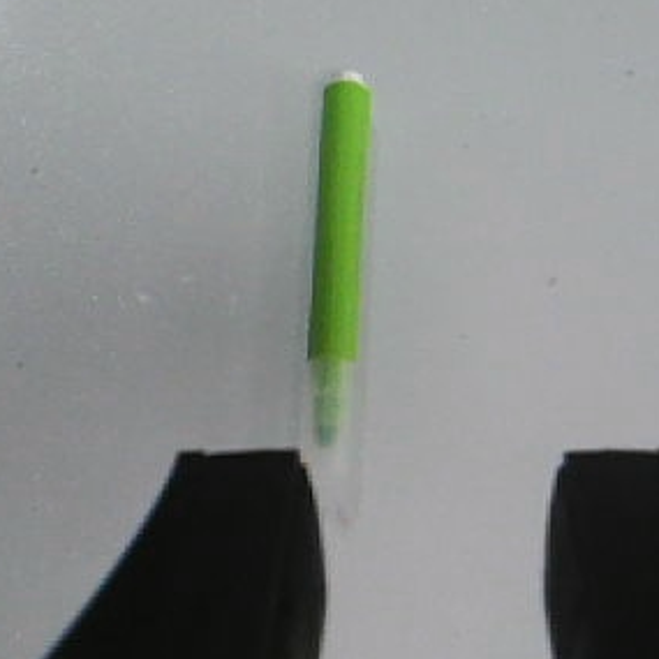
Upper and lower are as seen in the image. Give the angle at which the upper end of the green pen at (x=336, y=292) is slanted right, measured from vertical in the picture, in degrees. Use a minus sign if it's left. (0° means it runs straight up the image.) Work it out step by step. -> Ends: upper (x=345, y=72); lower (x=327, y=518)
Result: 2
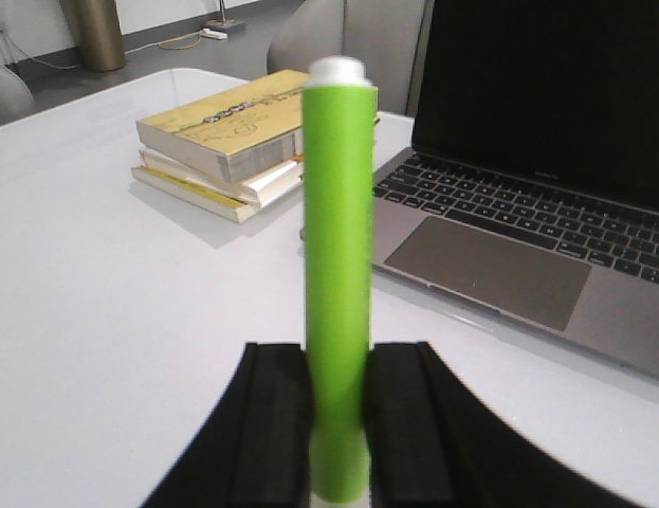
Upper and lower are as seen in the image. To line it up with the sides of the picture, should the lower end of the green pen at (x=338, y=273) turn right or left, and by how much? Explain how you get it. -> Ends: lower (x=339, y=502); upper (x=336, y=56)
Result: 0 deg
